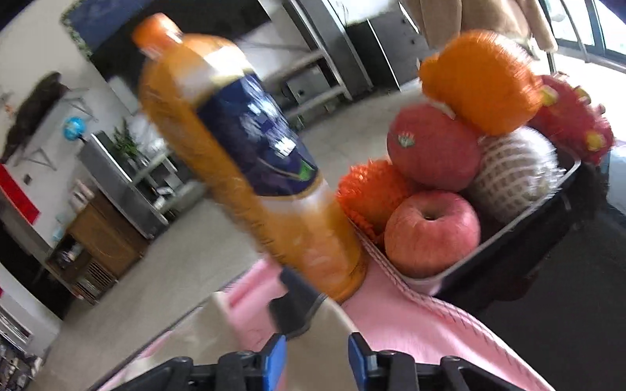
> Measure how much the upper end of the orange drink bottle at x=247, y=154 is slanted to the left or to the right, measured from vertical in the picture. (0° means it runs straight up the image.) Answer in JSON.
{"direction": "left", "degrees": 37}
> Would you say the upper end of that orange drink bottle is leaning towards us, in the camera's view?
Yes.
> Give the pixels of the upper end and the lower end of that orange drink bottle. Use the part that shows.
x=145, y=19 and x=350, y=296
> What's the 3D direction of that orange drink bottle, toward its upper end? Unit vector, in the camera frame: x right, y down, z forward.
[-0.51, -0.77, -0.38]
